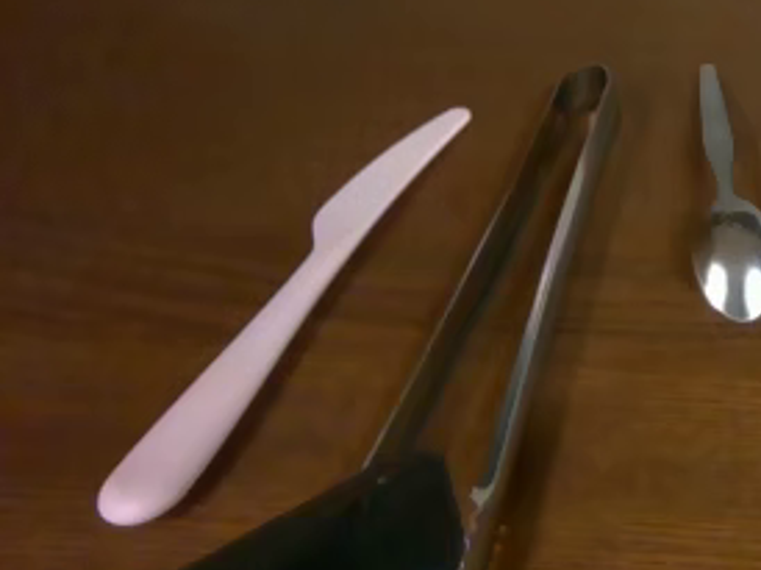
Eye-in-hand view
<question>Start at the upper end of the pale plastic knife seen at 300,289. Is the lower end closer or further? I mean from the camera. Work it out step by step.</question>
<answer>Ends: lower 118,525; upper 447,97
Axis, upper to lower (right, down, forward): [-0.43, 0.74, -0.52]
Result: closer</answer>
